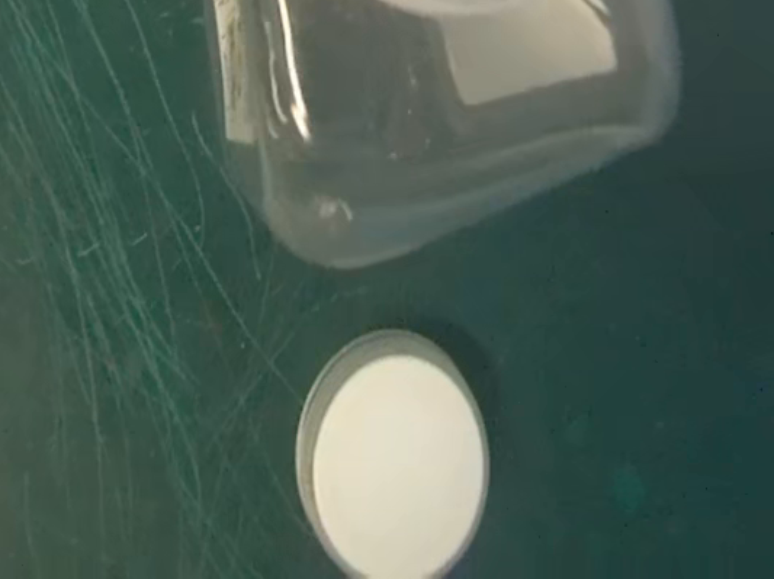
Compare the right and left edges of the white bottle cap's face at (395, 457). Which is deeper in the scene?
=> Right.
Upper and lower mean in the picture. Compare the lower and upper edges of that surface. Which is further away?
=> Lower.
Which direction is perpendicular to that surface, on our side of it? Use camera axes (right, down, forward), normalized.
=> (0.17, 0.11, -0.98)
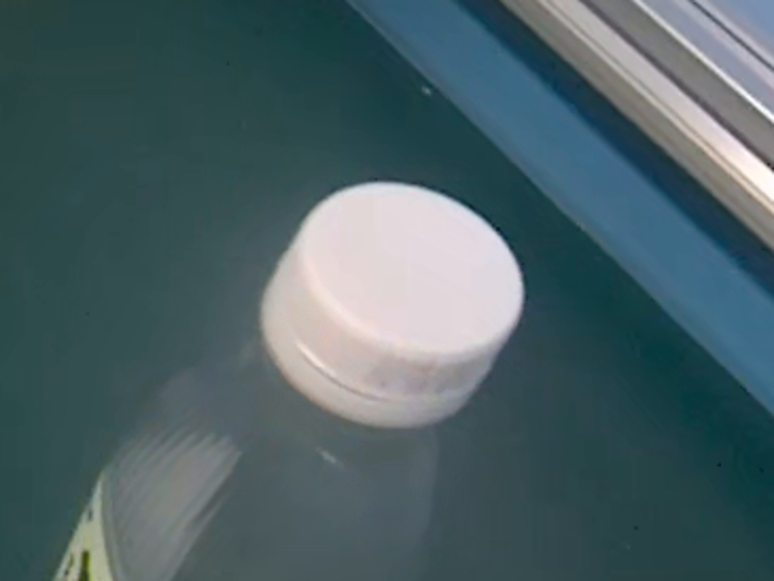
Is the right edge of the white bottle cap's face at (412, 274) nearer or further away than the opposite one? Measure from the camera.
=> Further away.
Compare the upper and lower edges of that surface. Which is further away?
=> Upper.
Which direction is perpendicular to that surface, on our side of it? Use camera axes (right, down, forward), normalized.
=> (0.42, -0.54, -0.73)
